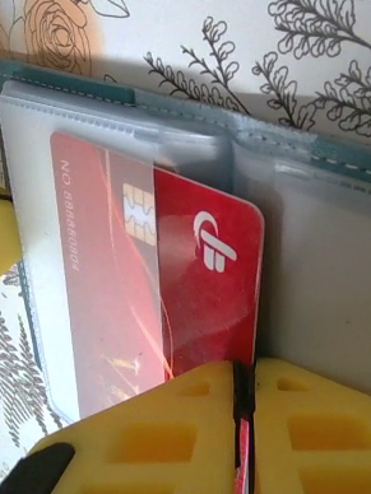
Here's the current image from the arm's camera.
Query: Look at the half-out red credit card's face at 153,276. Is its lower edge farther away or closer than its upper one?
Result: farther away
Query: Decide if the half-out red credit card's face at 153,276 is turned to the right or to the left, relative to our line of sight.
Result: left
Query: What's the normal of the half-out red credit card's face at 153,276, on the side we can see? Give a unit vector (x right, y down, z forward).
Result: x=-0.68, y=0.35, z=-0.65
